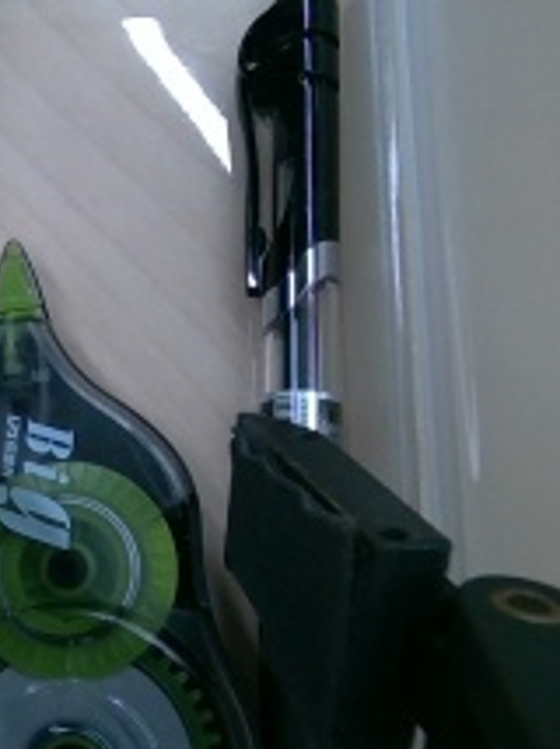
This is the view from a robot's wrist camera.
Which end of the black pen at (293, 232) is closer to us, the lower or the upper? lower
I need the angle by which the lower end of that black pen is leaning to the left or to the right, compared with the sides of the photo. 3° right
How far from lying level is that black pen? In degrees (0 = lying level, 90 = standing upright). 0°
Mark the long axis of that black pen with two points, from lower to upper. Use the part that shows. (304, 440) and (279, 1)
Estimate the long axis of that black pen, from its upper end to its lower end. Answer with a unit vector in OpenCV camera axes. x=0.05, y=0.97, z=-0.22
